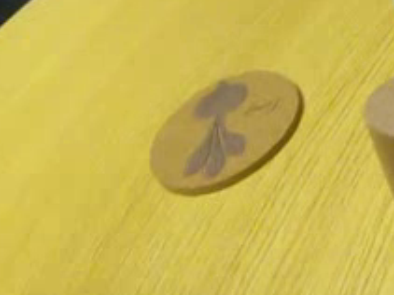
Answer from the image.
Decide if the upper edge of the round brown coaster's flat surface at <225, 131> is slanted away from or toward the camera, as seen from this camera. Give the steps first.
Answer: Normal (right, down, forward): [-0.49, -0.66, -0.57]
Result: Away
